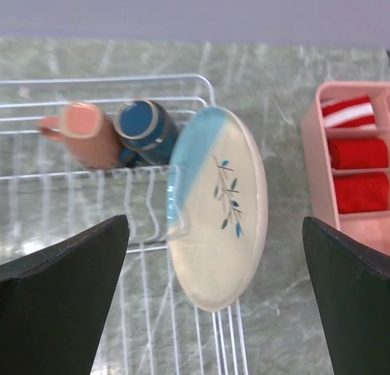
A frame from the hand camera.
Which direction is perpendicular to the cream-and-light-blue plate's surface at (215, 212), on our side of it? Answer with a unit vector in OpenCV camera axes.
[-0.90, -0.04, -0.43]
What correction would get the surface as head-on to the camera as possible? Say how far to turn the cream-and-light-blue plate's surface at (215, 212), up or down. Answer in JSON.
{"turn": "none", "degrees": 0}
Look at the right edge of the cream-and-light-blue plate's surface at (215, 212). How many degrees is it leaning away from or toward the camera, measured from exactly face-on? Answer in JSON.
{"direction": "toward", "degrees": 61}
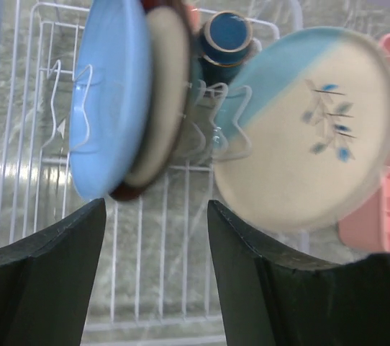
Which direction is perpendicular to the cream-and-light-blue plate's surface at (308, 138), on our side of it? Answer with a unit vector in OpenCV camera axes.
[-0.75, -0.13, -0.65]
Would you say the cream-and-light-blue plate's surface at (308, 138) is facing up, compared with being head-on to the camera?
Yes
